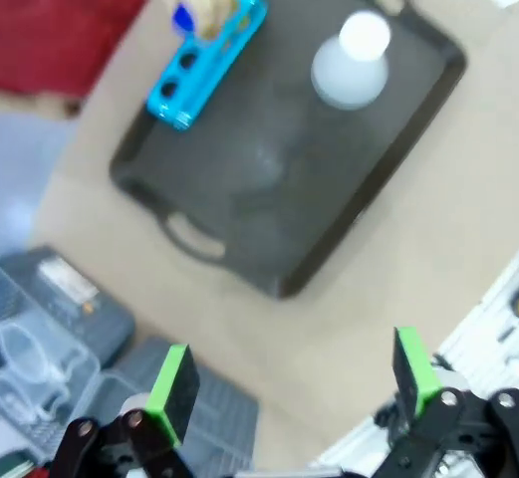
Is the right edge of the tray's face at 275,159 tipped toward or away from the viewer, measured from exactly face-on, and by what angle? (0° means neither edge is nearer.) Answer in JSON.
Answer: {"direction": "toward", "degrees": 6}
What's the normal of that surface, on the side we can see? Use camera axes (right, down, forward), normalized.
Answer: x=-0.14, y=0.24, z=-0.96
